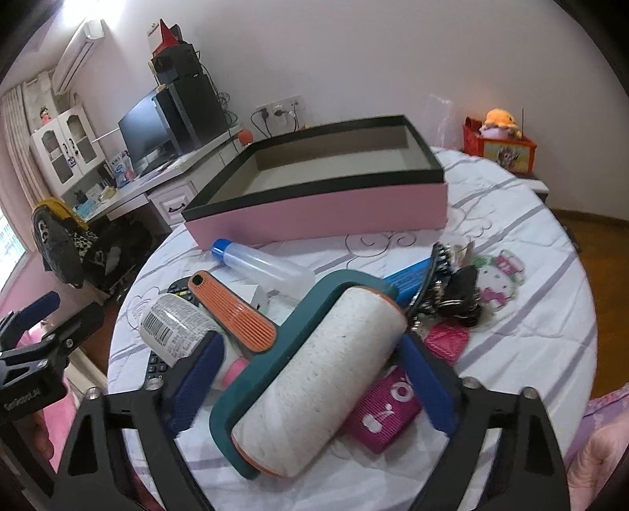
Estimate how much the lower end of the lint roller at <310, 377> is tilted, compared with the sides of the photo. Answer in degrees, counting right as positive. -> -39
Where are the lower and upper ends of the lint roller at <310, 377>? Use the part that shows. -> <230, 465> and <382, 278>
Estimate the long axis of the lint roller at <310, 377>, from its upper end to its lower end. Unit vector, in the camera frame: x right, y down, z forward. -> (-0.61, 0.69, -0.39)
